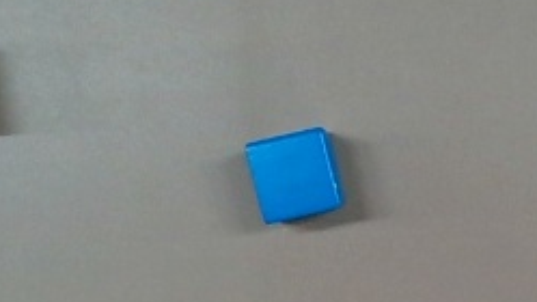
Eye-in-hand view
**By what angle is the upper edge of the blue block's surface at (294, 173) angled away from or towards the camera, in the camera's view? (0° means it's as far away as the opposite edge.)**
2 degrees away

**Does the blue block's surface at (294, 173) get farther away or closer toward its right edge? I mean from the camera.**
Closer

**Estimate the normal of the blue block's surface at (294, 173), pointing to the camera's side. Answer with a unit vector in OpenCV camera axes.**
[-0.18, -0.06, -0.98]

